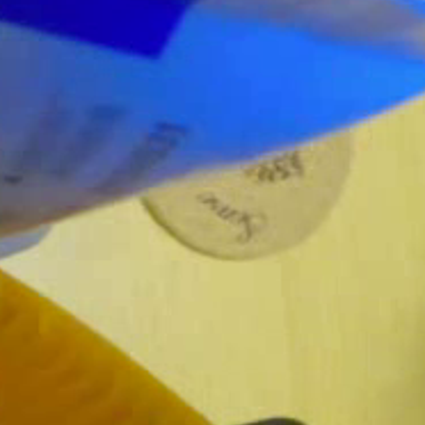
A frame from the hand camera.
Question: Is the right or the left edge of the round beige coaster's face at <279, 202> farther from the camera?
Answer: the right edge

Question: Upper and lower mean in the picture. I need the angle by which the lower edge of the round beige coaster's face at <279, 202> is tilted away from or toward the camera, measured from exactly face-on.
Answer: toward the camera by 6°

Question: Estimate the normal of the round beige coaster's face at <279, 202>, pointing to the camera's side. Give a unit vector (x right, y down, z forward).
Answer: x=0.56, y=-0.06, z=-0.83

